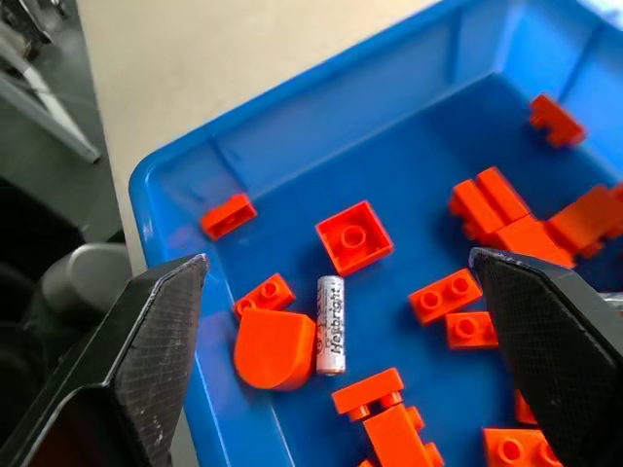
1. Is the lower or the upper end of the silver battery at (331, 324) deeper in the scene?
The upper end
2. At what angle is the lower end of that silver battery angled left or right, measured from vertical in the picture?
2 deg left
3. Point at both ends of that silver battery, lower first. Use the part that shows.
(329, 375) and (332, 275)
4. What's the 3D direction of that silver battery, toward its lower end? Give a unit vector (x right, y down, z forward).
x=-0.05, y=0.90, z=-0.44
